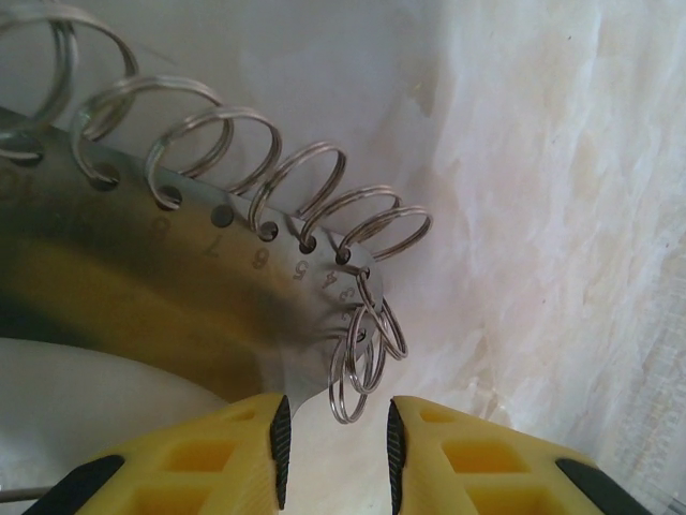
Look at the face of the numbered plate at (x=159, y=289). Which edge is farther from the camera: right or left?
right
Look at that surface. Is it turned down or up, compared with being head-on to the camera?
down
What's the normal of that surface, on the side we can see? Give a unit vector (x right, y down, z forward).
(0.57, 0.34, -0.74)
